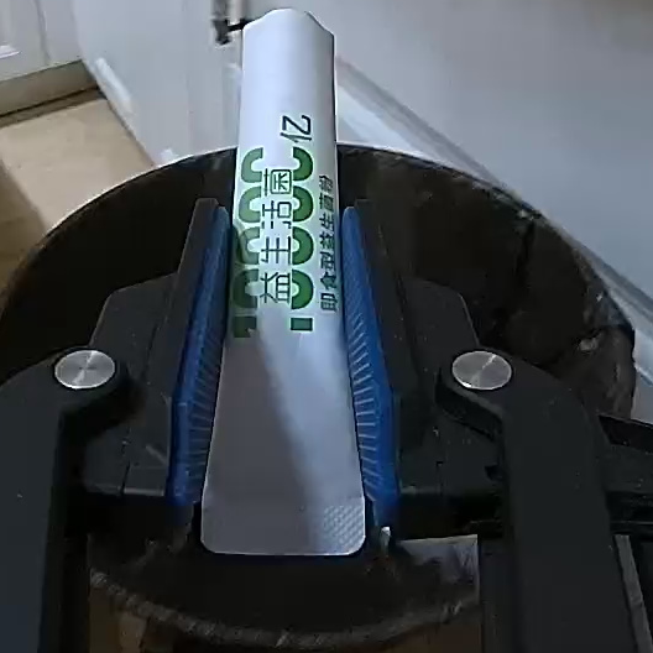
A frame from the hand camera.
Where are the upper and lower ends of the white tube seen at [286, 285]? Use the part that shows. [289, 10] and [284, 555]
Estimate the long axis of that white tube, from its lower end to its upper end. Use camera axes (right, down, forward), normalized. x=-0.02, y=-0.89, z=0.45
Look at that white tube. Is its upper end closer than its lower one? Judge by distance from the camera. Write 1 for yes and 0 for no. 0
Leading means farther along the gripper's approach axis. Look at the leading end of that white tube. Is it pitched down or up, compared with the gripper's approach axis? up
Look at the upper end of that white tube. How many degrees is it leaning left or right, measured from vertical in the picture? 0 deg
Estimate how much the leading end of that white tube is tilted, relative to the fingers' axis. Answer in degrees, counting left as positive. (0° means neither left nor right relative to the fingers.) 0
